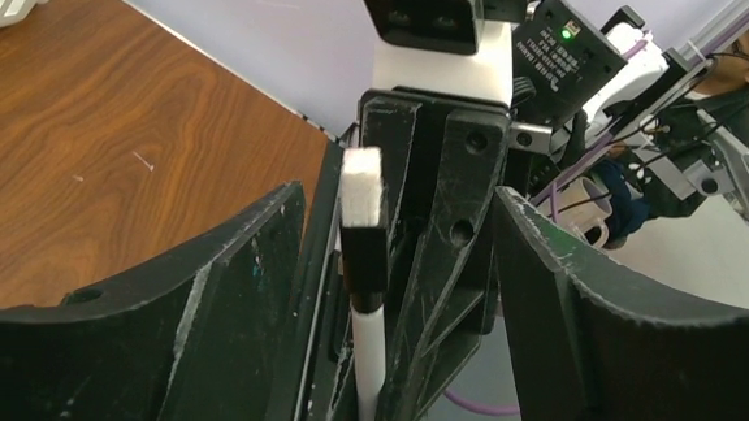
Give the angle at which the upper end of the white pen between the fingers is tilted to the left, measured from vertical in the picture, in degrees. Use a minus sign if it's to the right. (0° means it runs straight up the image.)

3

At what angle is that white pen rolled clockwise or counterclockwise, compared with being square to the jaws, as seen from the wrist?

0 deg.

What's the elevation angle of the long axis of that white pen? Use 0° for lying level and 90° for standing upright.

52 deg.

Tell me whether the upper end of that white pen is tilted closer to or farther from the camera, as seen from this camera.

Closer.

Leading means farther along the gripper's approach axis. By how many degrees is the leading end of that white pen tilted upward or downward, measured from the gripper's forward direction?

Up by 70 deg.

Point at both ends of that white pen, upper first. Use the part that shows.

(359, 148) and (373, 420)

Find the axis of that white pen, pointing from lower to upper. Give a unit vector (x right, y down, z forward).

x=-0.03, y=-0.77, z=-0.63

